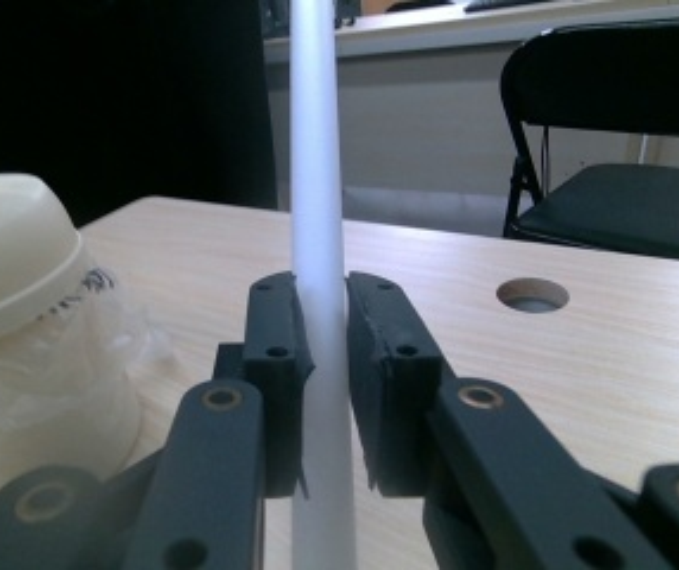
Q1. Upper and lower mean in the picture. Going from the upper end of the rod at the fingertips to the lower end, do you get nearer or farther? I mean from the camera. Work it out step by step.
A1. Ends: lower (332,569); upper (308,0)
Axis, upper to lower (right, down, forward): [0.05, 0.95, -0.30]
Result: Nearer.

